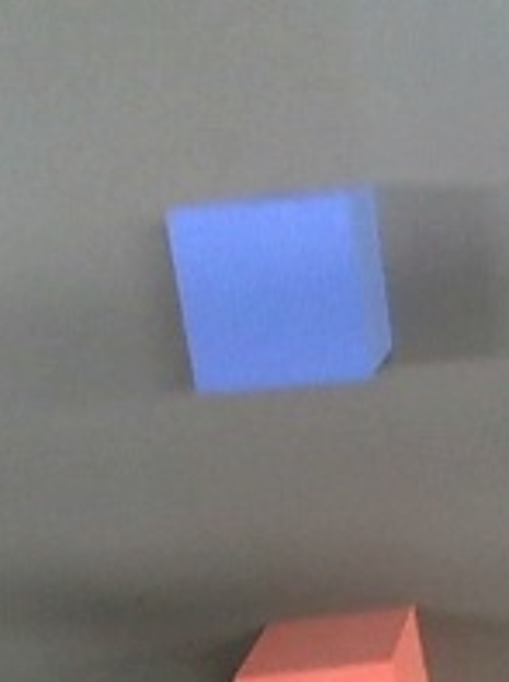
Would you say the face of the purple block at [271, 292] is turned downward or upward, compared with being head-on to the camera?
Downward.
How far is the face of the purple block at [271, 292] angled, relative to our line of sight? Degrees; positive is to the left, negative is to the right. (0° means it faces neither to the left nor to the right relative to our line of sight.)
14
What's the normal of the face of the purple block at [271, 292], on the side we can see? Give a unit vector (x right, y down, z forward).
x=-0.26, y=0.17, z=-0.95
